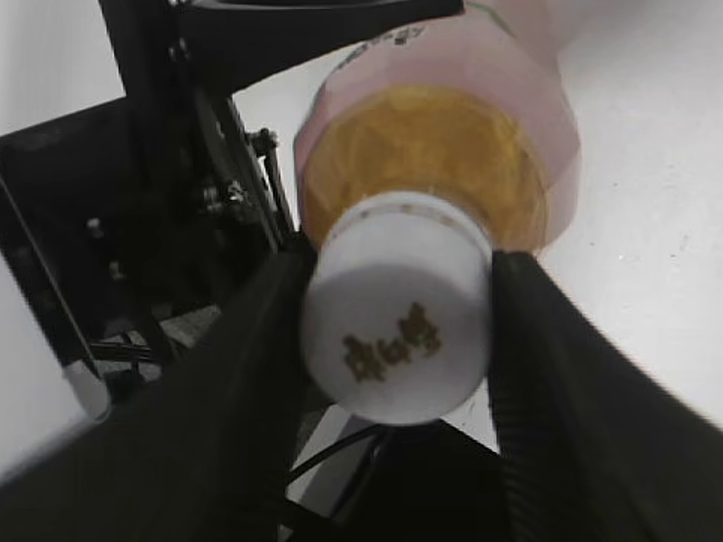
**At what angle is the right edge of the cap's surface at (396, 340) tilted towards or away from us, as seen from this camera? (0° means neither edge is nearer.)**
6 degrees towards

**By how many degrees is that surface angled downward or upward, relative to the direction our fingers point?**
11 degrees up

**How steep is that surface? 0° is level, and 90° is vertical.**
25 degrees

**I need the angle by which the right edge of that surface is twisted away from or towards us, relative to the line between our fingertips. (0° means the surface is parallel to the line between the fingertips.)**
6 degrees towards

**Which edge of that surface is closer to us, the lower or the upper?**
Upper

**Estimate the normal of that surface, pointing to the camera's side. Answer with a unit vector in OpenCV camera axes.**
[-0.14, 0.39, -0.91]

